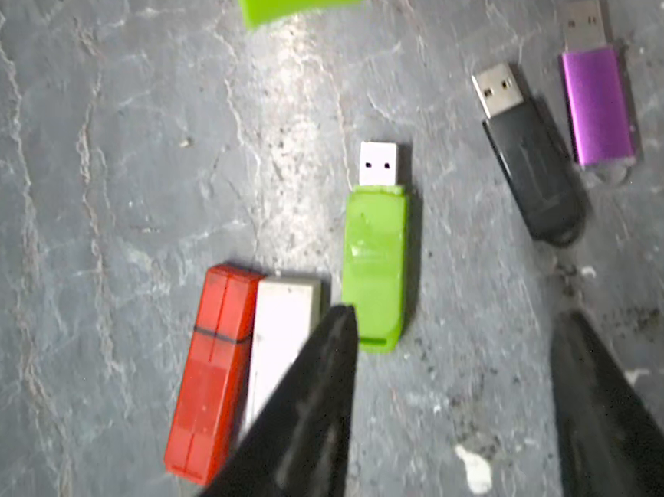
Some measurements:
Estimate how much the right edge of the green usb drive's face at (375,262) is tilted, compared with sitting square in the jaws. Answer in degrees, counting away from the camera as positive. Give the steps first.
Normal (right, down, forward): [-0.38, 0.21, -0.90]
Line between the fingertips: [0.97, 0.05, -0.23]
Result: -9

